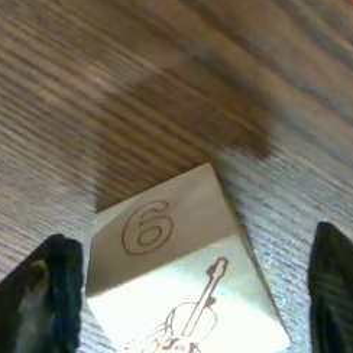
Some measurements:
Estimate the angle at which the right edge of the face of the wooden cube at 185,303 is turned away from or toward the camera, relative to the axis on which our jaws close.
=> 5° away
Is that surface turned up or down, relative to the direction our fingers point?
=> up
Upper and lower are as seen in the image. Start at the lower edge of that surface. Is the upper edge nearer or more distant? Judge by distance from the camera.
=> nearer
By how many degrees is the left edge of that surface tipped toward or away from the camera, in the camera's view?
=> 7° toward
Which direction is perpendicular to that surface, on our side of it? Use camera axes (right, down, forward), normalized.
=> [0.09, 0.32, -0.94]
